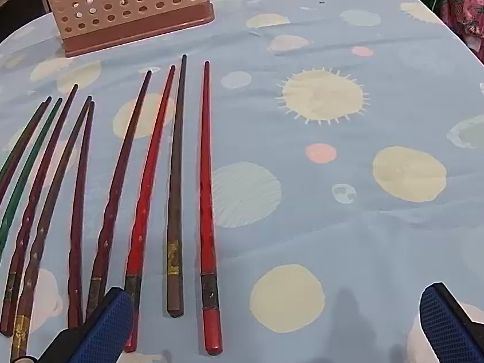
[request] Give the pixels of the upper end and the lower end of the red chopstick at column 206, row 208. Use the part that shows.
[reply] column 207, row 61 and column 213, row 354
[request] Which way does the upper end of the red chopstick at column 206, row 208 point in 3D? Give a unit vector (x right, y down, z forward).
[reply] (-0.08, -0.74, 0.67)
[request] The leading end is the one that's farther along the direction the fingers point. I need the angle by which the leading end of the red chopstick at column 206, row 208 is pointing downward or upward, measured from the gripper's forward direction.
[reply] Up by 35°.
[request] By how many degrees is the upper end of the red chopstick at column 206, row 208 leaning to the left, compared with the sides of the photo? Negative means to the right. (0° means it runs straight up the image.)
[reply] 1
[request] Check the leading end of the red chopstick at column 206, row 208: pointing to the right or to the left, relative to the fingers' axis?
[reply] Left.
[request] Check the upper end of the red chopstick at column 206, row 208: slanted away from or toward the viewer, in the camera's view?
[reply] Away.
